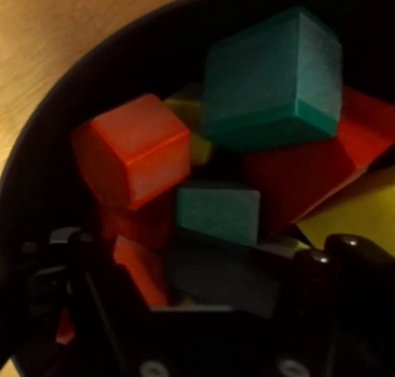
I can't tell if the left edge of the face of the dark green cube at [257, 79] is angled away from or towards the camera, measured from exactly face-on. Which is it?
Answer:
Away
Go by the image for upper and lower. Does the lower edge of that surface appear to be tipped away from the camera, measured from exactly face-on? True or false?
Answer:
False
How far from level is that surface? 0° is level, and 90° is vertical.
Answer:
46°
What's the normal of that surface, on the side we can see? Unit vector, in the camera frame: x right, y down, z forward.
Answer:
x=-0.55, y=-0.14, z=-0.82
